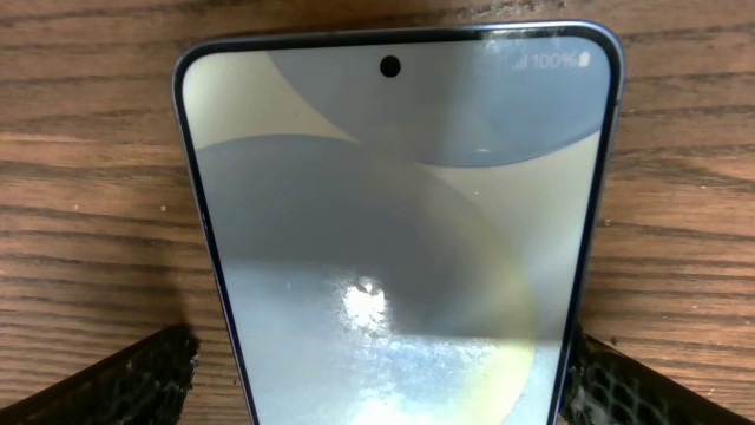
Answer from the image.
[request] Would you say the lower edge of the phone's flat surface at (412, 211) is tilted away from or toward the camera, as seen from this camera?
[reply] Away from the camera
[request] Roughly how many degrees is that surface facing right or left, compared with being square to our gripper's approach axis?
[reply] 2 degrees left
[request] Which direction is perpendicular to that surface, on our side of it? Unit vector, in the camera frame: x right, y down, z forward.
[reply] (-0.04, 0.38, -0.92)
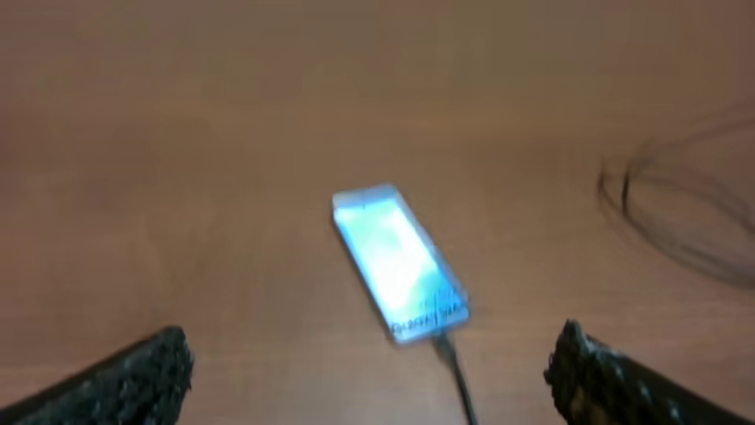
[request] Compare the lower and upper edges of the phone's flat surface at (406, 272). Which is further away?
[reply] The upper edge
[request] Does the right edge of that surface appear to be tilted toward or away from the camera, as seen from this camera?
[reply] Away from the camera
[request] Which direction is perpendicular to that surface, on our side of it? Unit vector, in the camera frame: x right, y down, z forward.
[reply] (0.10, -0.72, -0.69)
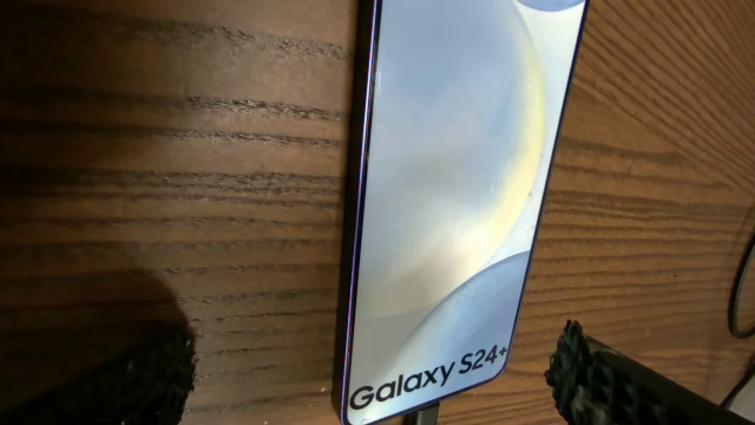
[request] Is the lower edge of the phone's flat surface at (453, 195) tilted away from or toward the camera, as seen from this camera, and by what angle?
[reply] 19 degrees away from the camera
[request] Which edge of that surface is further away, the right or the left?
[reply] The right edge
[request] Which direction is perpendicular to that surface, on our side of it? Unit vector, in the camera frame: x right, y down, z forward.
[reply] (0.45, 0.30, -0.84)
